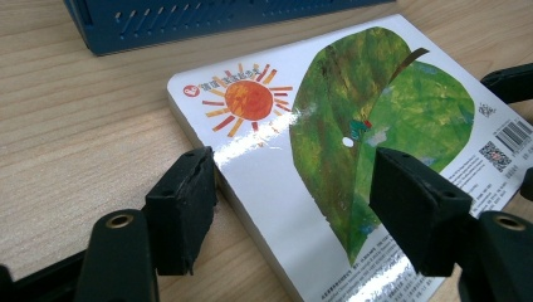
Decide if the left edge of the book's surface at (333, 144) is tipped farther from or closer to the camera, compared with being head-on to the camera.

Closer to the camera

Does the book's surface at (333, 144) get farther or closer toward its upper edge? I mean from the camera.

Farther

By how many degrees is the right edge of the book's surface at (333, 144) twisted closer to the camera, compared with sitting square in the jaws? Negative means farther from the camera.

-12

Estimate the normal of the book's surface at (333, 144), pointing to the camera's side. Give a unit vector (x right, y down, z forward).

[0.21, -0.48, -0.85]

